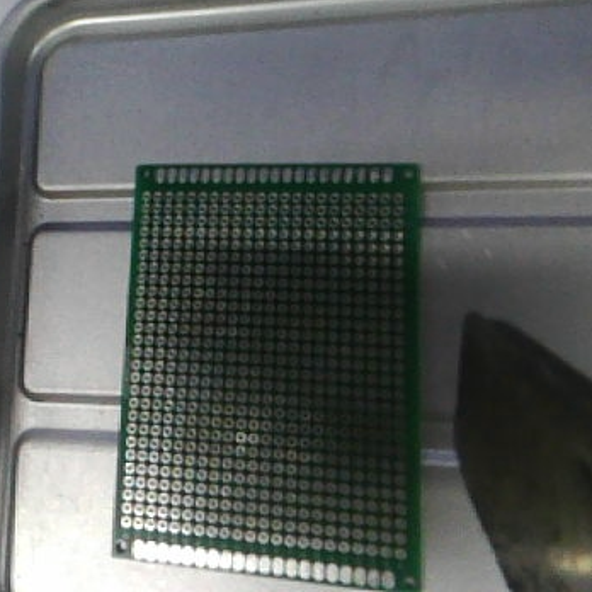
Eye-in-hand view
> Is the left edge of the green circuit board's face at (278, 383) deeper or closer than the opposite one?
Deeper
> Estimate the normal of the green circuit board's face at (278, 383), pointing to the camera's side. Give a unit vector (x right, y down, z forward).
(-0.14, -0.06, -0.99)
